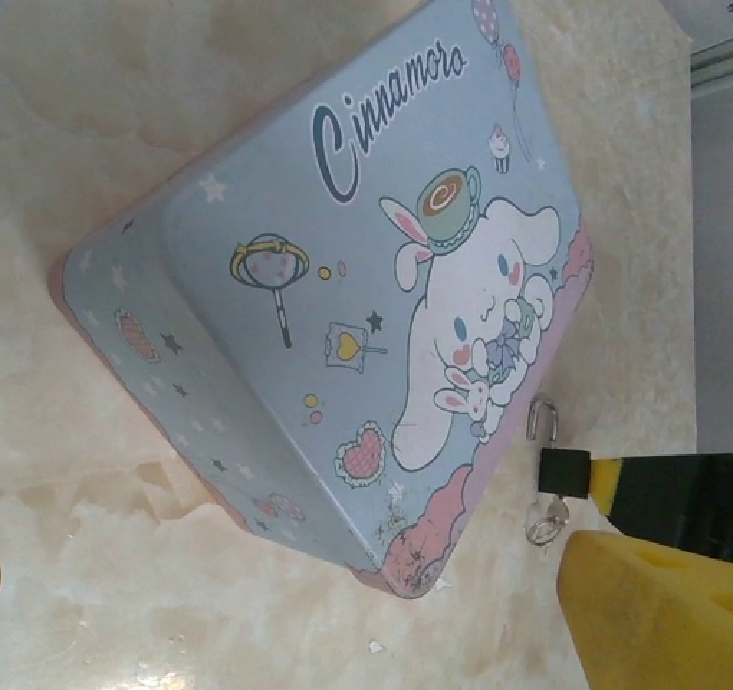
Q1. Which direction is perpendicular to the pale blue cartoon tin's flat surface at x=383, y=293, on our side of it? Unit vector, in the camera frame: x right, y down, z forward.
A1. [0.74, -0.03, -0.67]

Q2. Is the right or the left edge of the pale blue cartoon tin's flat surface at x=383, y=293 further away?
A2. Right

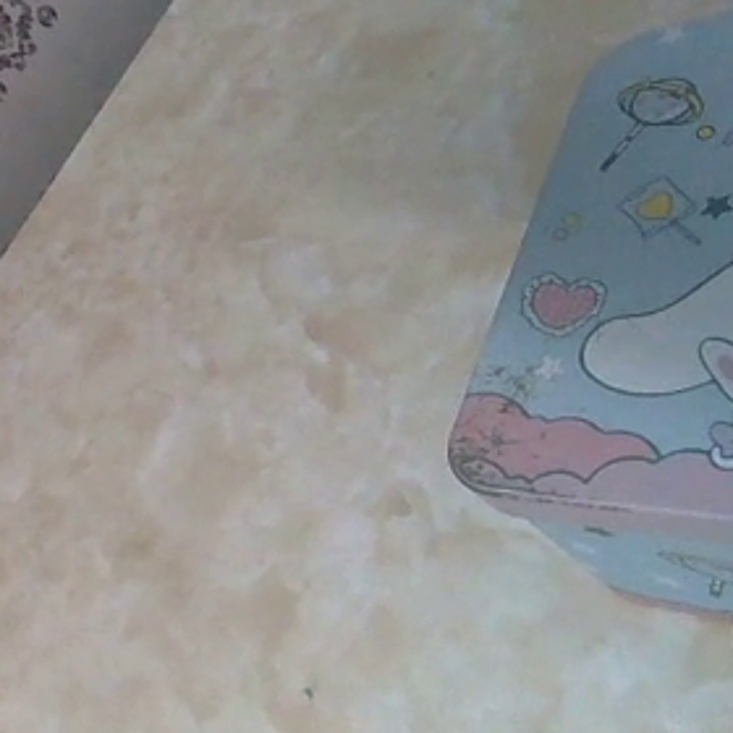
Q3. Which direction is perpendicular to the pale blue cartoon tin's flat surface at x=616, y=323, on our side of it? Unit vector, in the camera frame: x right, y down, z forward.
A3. [-0.54, -0.48, -0.69]

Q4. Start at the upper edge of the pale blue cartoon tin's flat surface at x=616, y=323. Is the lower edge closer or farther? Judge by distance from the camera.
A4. Closer

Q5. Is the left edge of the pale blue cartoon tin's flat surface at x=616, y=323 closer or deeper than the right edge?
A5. Deeper

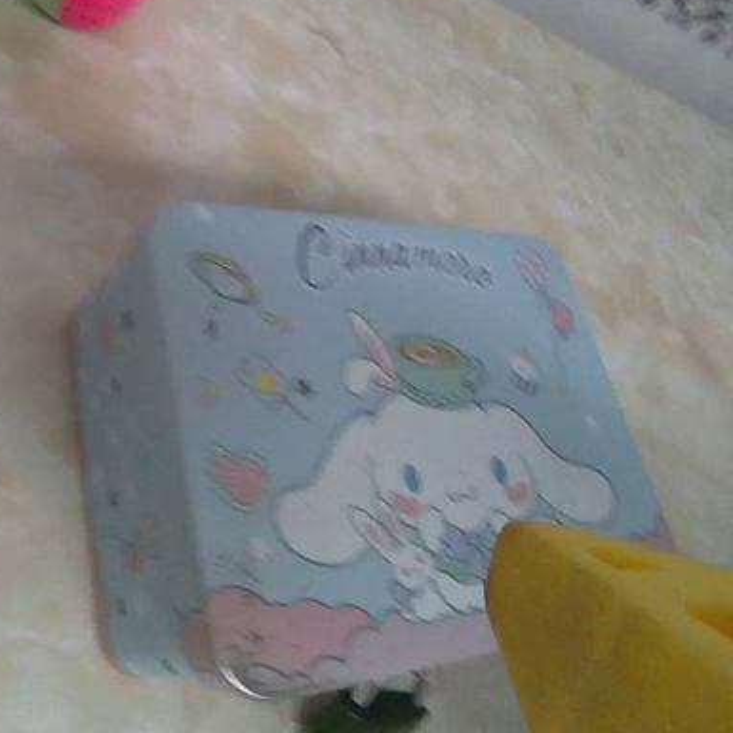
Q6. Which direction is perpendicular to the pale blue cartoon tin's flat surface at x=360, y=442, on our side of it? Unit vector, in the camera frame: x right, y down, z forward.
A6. [0.63, -0.31, -0.71]

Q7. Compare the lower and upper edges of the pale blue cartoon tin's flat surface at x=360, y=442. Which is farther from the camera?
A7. Upper

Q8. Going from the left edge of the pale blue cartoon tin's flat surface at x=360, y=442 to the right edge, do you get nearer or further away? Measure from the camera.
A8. Further away

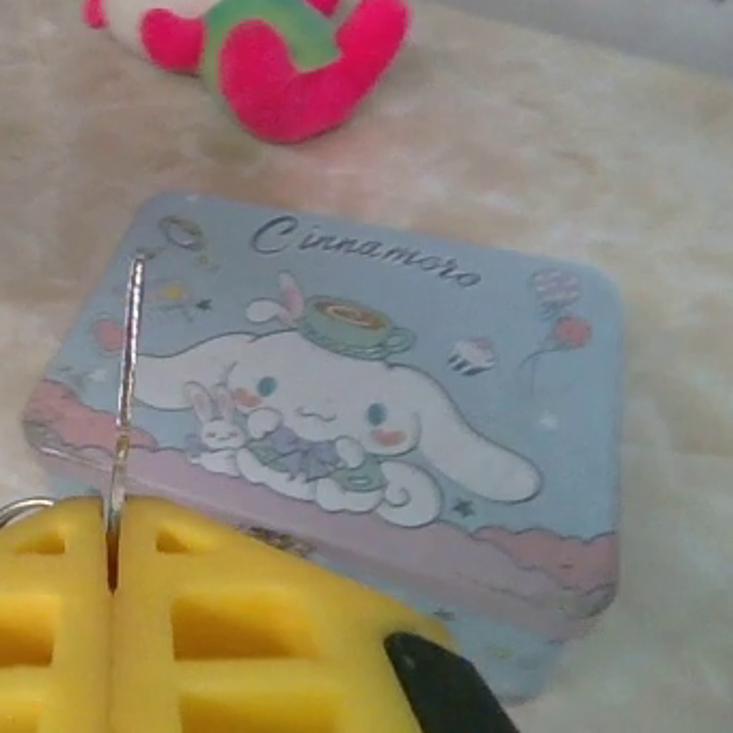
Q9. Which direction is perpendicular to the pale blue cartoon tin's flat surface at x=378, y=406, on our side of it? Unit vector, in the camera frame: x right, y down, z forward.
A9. [0.09, -0.60, -0.79]

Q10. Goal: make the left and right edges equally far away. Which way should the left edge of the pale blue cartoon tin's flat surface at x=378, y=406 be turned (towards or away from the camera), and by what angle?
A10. Turn it 7 degrees away from the camera

